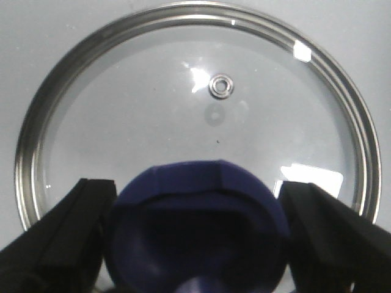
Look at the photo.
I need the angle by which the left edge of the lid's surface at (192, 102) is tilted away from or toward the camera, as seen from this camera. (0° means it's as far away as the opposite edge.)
1° away.
